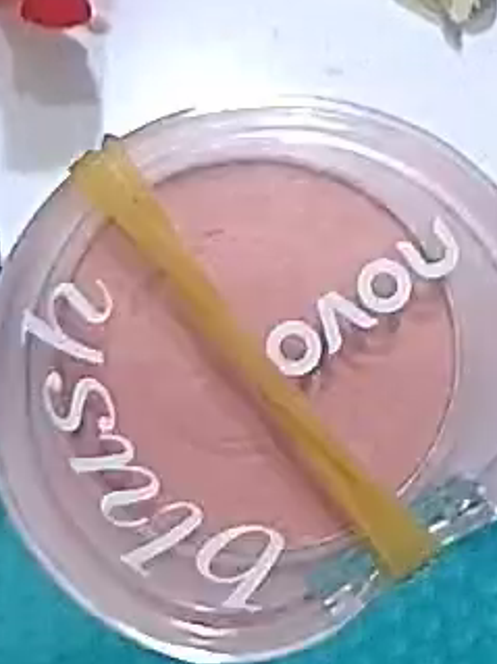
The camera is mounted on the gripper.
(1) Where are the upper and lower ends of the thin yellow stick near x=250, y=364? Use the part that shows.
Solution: x=90, y=151 and x=416, y=570
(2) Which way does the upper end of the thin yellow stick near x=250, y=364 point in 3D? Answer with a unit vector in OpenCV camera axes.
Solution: (-0.60, -0.79, 0.10)
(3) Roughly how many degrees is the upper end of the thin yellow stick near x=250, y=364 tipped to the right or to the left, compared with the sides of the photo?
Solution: 38° left
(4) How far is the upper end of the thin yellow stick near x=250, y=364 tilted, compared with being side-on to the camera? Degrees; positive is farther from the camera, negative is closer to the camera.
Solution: 5
